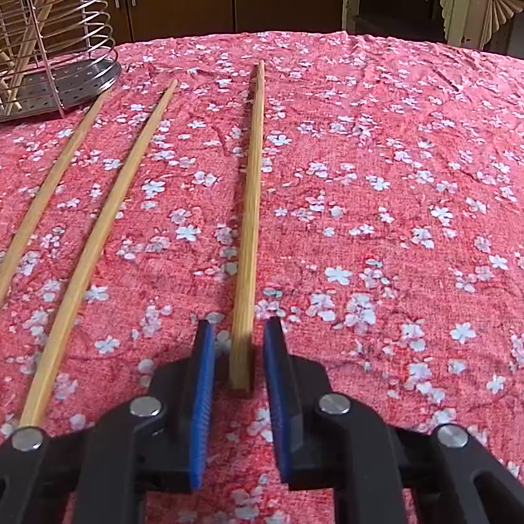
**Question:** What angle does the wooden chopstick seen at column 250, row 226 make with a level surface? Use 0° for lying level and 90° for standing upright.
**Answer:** 0°

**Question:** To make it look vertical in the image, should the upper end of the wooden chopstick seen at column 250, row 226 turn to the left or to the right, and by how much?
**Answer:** turn it left by 4°

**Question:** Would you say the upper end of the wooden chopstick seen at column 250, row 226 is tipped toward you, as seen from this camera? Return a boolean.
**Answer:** false

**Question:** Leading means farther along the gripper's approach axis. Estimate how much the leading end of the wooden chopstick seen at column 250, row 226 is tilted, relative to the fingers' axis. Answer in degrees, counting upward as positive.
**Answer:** 32

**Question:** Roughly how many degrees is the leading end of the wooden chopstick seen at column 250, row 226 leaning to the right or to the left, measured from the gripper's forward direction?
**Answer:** right by 5°

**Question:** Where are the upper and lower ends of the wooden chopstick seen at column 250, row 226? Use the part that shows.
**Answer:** column 261, row 61 and column 237, row 390

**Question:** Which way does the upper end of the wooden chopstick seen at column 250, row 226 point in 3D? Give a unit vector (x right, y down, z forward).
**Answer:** [0.03, -0.77, 0.64]

